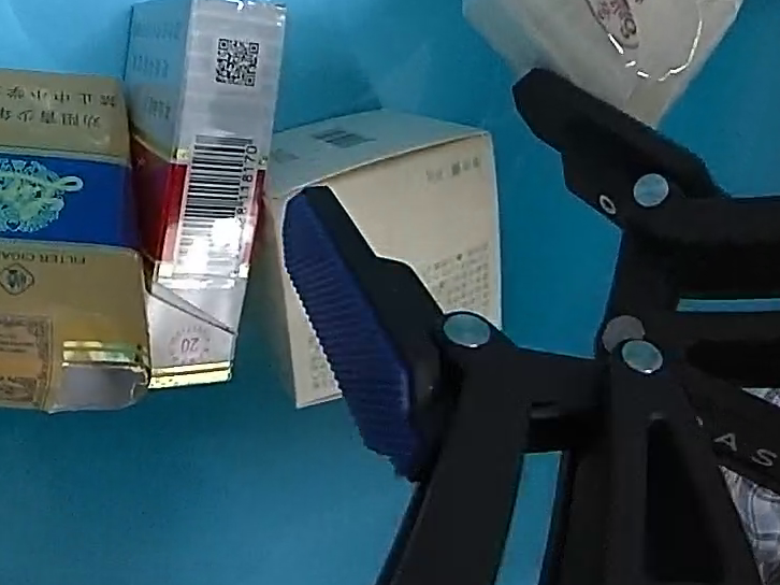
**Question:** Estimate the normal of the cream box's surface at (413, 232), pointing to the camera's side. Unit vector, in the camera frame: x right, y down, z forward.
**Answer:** x=0.45, y=0.28, z=-0.85

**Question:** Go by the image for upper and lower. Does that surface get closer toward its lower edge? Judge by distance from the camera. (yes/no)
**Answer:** No

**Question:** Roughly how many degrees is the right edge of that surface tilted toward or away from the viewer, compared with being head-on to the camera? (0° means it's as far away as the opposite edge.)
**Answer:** 30° away from the viewer

